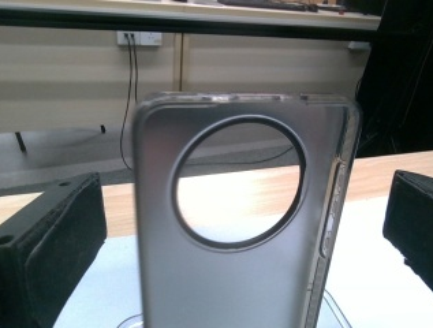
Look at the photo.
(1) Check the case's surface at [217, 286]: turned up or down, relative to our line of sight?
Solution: Down
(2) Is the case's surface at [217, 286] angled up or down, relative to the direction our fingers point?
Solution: Down
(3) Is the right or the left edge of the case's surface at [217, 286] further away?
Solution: Right
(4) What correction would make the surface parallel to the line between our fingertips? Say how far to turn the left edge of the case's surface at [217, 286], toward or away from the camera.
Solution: Turn it away from the camera by 16°
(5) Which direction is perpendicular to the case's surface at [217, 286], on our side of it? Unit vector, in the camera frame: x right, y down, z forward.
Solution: (0.29, 0.42, -0.86)
